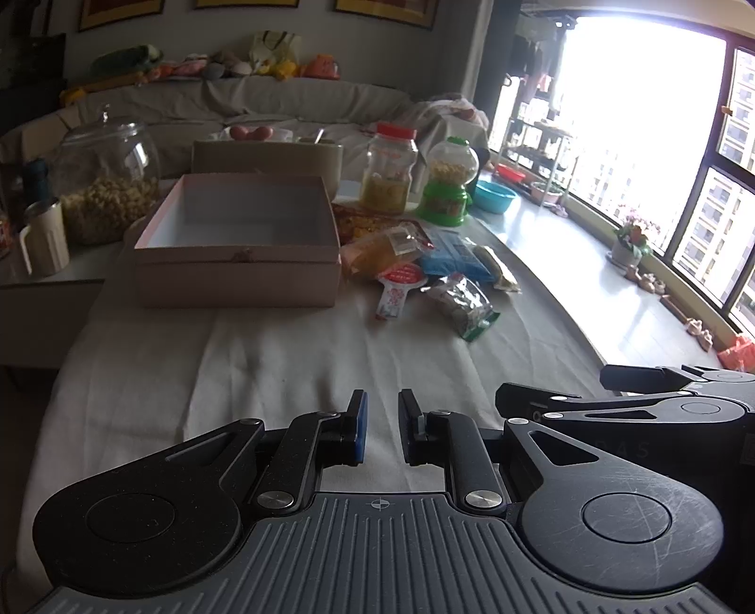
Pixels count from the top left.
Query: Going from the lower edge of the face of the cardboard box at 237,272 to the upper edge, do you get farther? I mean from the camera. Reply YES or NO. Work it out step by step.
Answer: Normal (right, down, forward): [0.29, 0.58, -0.76]
Result: NO
